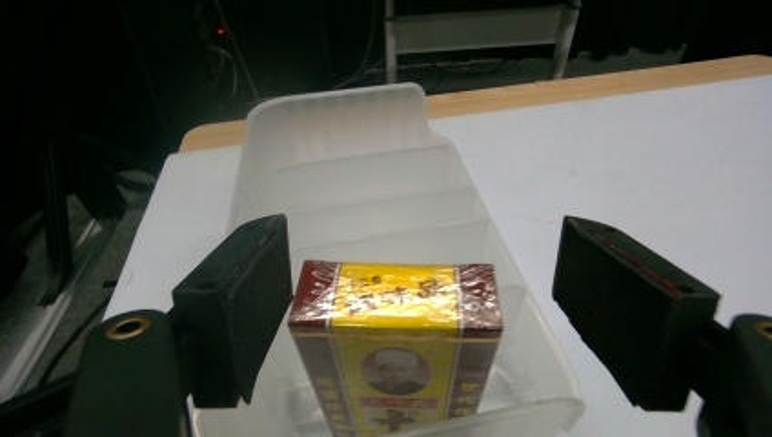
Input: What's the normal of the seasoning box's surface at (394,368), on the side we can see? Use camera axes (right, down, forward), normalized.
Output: [-0.05, 0.62, -0.78]
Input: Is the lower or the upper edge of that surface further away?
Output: the lower edge
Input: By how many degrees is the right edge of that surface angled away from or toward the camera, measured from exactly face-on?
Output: 4° toward the camera
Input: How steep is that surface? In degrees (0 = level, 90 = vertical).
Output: 85°
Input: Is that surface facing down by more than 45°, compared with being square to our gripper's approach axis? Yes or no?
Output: no
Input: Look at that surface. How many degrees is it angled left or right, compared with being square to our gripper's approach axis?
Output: 3° left
